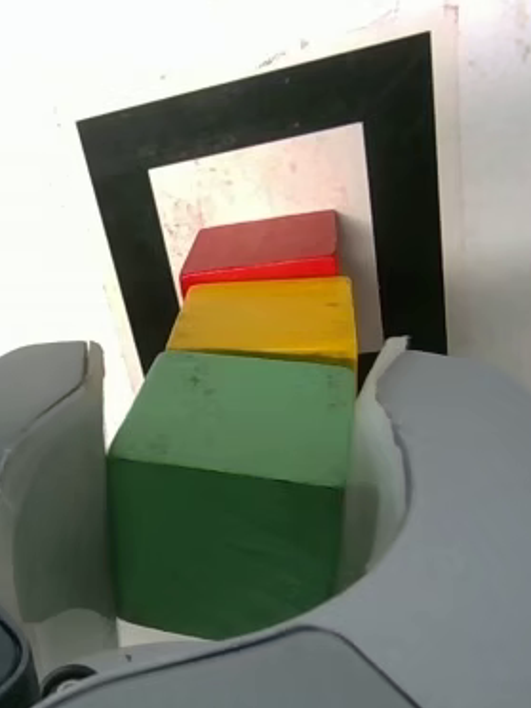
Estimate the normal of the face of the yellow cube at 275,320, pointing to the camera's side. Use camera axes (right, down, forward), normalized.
x=-0.06, y=-0.89, z=-0.46
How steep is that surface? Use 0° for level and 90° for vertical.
89 degrees
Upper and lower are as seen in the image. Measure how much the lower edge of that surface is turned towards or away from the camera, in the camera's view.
65 degrees towards the camera
